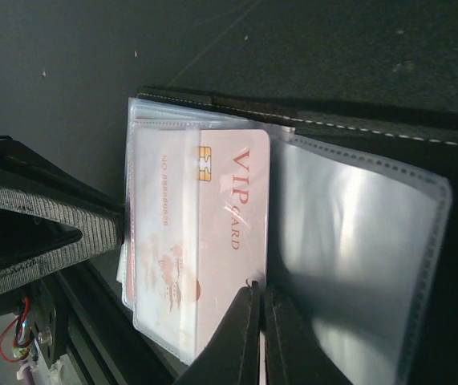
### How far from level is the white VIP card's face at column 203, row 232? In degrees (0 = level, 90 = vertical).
5 deg

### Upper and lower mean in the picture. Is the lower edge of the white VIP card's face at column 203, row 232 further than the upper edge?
yes

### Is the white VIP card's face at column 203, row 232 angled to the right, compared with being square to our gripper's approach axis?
no

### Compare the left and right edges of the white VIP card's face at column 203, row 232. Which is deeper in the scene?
left

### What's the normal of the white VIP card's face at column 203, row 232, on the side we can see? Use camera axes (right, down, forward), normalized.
x=-0.68, y=0.09, z=-0.73

